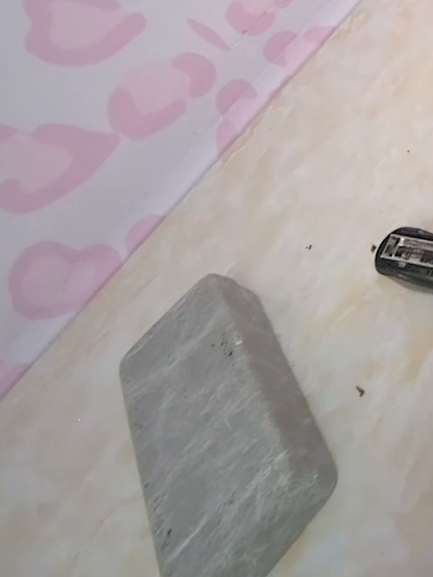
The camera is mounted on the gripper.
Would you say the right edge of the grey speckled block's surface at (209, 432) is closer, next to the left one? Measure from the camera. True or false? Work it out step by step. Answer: Normal (right, down, forward): (-0.73, -0.40, -0.55)
Result: True.
